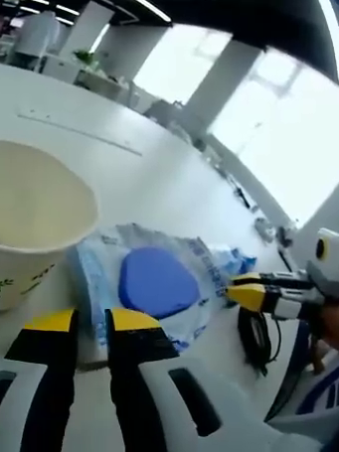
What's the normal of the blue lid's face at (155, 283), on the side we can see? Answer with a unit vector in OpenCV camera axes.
x=0.66, y=-0.60, z=-0.44
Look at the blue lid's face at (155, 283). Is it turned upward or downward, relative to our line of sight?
up
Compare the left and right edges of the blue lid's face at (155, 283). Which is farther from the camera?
right
